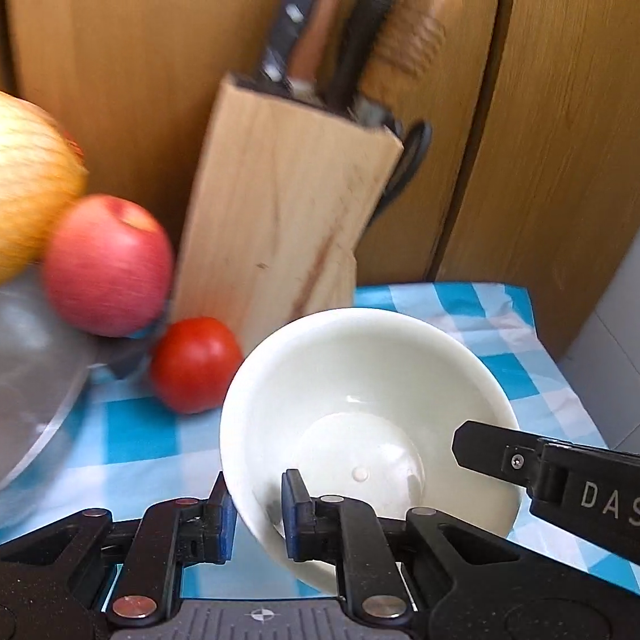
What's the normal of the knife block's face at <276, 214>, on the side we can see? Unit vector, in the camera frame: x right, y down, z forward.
(0.11, 0.64, -0.76)
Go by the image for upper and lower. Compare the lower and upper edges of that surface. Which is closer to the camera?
the upper edge
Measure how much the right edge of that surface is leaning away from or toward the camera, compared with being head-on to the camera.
away from the camera by 2°
